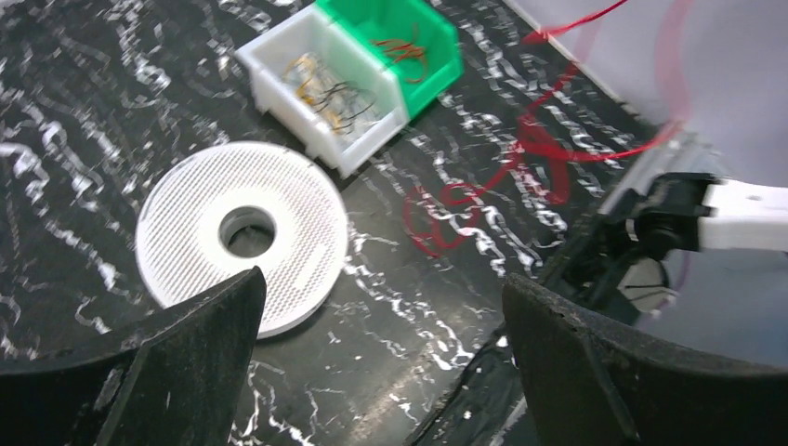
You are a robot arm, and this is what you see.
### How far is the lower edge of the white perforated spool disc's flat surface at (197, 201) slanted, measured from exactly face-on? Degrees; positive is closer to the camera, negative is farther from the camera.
22

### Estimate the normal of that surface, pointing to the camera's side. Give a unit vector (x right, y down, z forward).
[0.24, -0.33, -0.91]

